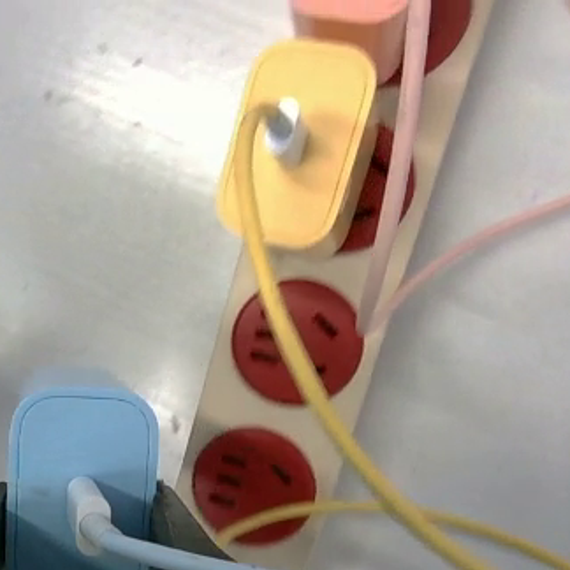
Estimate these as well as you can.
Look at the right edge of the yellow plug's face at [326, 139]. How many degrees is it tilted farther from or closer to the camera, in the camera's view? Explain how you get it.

Normal (right, down, forward): [-0.17, -0.04, -0.99]
Result: closer to the camera by 7°

